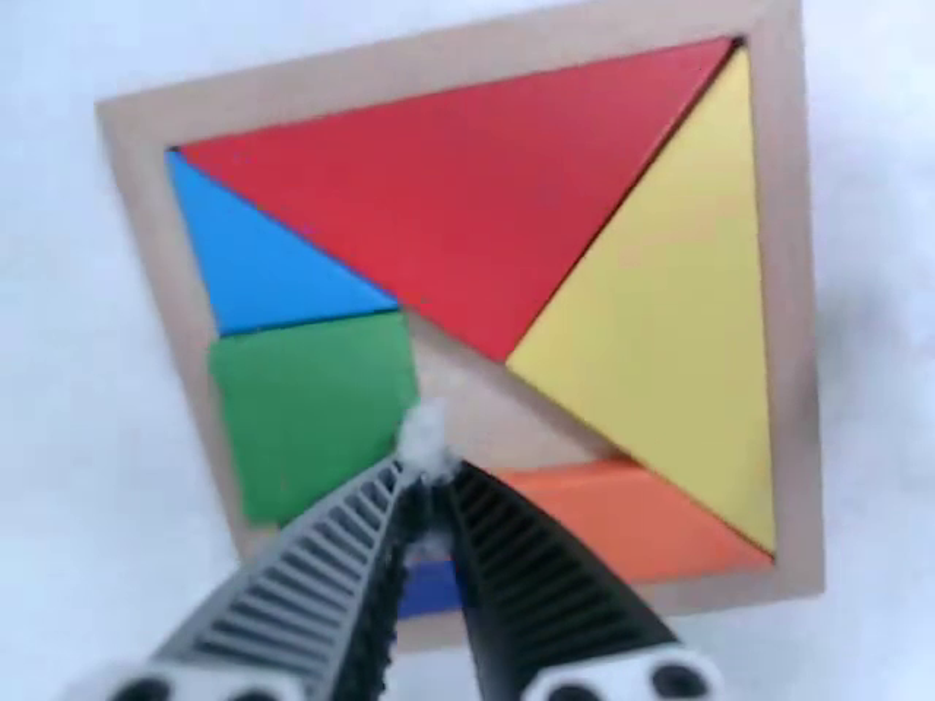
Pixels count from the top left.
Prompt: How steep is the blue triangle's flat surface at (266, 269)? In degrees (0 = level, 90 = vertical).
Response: 2 degrees.

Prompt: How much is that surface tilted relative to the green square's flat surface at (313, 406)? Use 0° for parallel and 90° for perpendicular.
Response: 1 degree.

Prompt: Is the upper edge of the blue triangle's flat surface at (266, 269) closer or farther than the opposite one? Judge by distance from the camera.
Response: Closer.

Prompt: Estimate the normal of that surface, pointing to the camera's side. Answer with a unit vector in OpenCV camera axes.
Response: [-0.03, 0.25, -0.97]

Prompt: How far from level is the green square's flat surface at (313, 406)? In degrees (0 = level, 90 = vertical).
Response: 3 degrees.

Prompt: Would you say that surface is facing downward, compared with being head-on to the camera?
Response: Yes.

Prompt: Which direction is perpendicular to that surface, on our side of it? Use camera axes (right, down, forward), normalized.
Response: [-0.01, 0.26, -0.97]

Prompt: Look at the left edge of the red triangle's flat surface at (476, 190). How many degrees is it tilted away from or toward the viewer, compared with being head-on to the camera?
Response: Away by 1 degree.

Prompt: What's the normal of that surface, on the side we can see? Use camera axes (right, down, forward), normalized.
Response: [-0.02, 0.24, -0.97]

